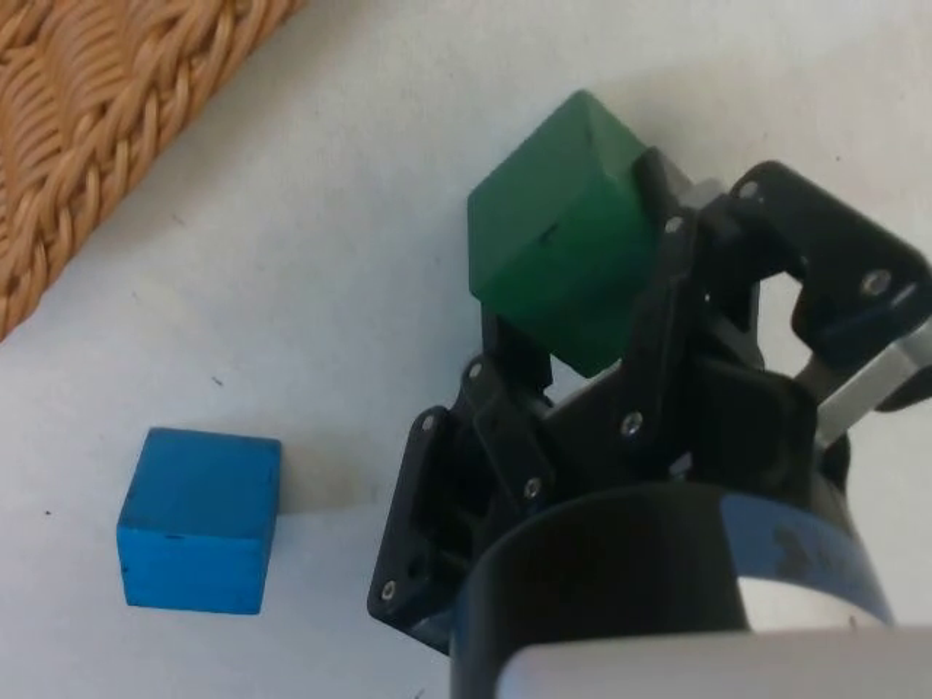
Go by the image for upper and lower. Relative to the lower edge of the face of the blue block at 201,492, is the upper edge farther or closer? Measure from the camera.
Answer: farther
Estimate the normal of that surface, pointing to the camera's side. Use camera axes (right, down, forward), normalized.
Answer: x=0.19, y=-0.73, z=-0.65
